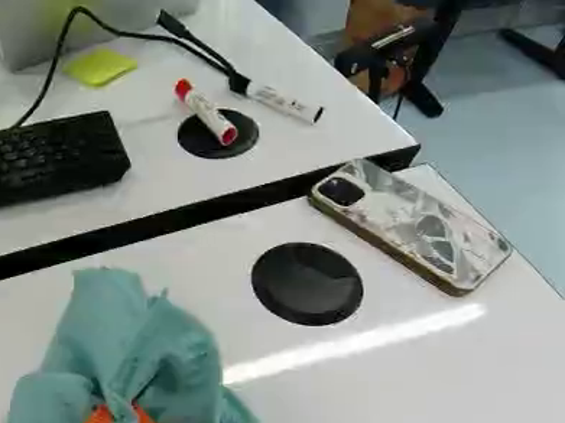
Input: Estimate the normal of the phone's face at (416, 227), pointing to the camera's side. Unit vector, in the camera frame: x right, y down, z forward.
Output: [0.24, -0.74, -0.63]
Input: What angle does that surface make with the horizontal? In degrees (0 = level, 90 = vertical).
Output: 1°
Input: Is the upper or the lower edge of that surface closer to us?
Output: the lower edge
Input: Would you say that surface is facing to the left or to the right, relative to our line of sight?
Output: to the right
